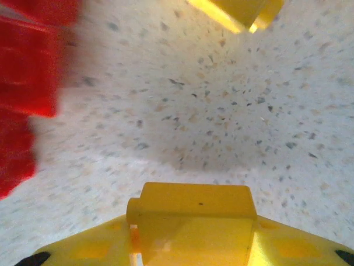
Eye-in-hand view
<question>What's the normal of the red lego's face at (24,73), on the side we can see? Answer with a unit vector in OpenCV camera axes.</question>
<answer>[-0.10, 0.38, -0.92]</answer>
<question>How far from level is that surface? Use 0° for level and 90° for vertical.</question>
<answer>2°</answer>
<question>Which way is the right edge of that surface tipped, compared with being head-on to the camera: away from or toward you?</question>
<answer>toward</answer>
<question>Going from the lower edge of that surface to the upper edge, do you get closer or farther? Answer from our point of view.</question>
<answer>closer</answer>
